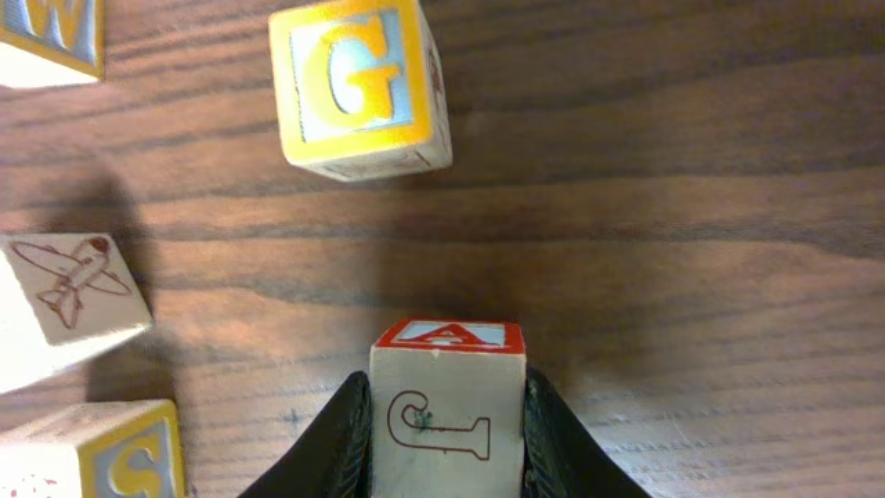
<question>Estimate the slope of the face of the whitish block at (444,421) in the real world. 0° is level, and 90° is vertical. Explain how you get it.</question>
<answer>Normal (right, down, forward): [-0.07, -0.04, -1.00]
Up: [-0.14, 0.03, -0.99]
Result: 6 degrees</answer>
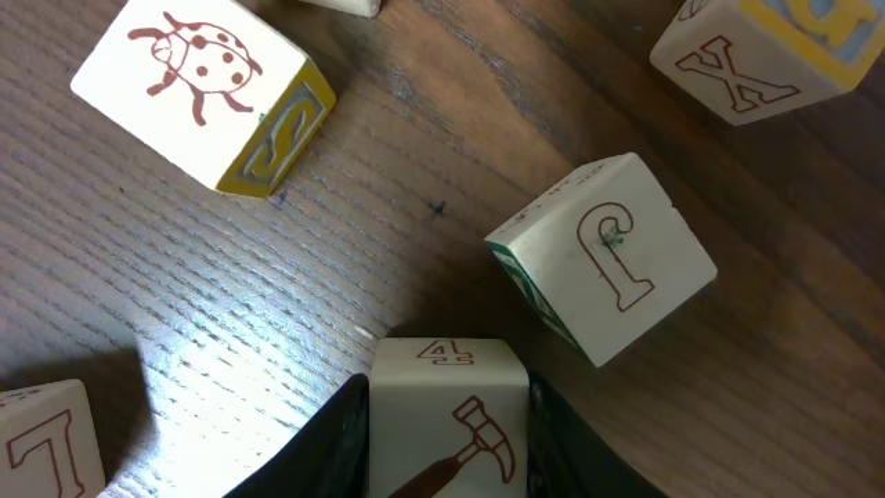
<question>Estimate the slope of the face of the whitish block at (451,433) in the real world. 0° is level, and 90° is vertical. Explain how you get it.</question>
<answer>Normal (right, down, forward): [0.06, 0.03, -1.00]
Up: [0.06, 0.06, -1.00]
Result: 1 degree</answer>
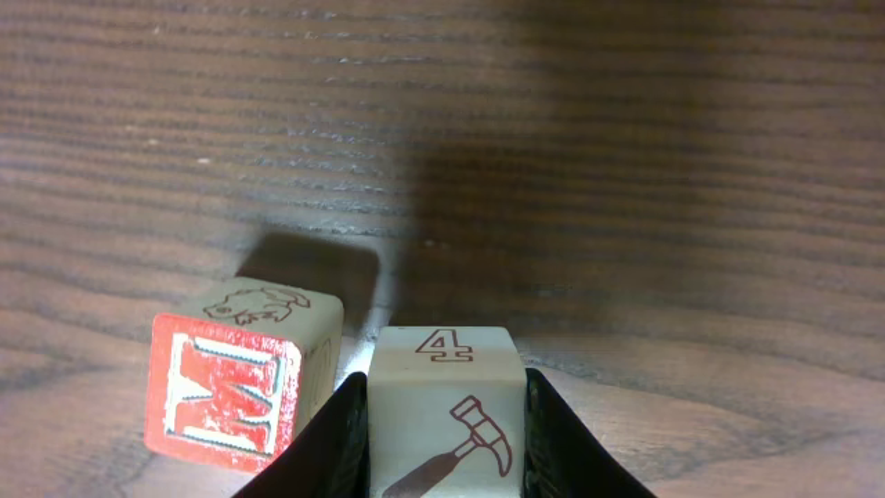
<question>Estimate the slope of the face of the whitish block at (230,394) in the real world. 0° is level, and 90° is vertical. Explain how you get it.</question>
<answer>Normal (right, down, forward): [-0.06, 0.14, -0.99]
Up: [-0.06, 0.16, -0.98]
Result: 1 degree</answer>
